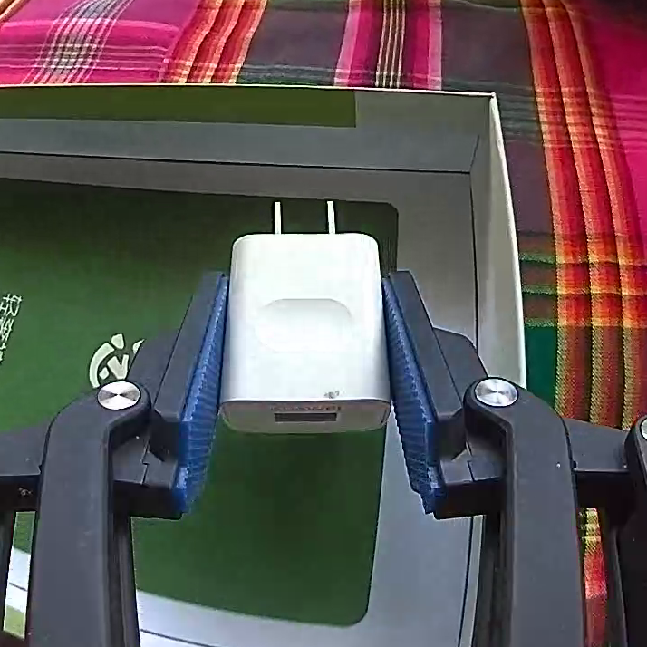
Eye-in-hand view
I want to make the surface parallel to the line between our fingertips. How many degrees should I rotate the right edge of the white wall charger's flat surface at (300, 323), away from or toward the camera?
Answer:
Turn it 4 degrees away from the camera
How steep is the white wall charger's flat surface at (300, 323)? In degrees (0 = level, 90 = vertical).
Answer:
1 degree
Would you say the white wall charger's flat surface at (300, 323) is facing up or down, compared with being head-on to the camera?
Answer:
Up
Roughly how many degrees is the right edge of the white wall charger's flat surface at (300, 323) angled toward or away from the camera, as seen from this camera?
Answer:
4 degrees toward
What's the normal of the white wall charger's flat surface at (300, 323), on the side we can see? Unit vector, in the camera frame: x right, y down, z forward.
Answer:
[-0.03, -0.37, -0.93]
